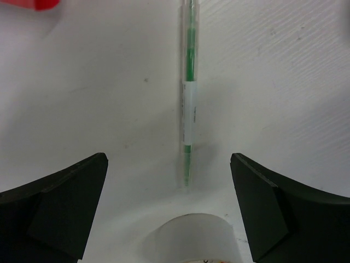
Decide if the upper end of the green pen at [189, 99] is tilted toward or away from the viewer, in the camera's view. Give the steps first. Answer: Ends: upper [191, 0]; lower [186, 187]
Axis, lower to upper (right, down, forward): x=-0.01, y=-0.88, z=-0.48
Result: toward
